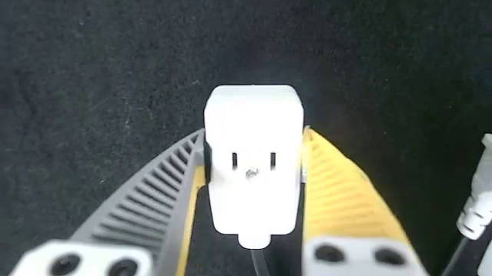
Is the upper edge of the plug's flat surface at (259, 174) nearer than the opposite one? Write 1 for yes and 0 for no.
1
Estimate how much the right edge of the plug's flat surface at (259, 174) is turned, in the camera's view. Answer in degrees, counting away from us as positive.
-2
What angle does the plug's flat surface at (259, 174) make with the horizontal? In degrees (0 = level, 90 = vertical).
7 degrees
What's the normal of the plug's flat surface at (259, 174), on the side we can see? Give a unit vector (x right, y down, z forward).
(-0.06, 0.40, -0.92)
